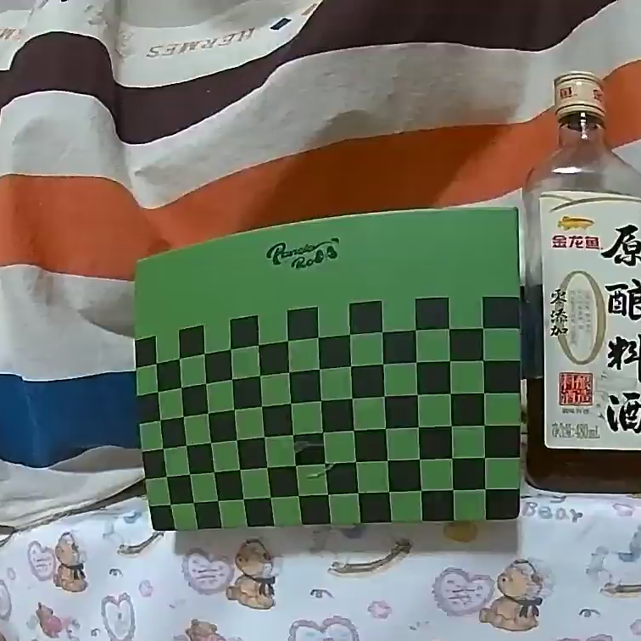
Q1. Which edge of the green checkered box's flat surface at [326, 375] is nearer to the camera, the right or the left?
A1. Right

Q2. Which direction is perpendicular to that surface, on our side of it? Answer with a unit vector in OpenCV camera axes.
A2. [-0.27, -0.10, -0.96]

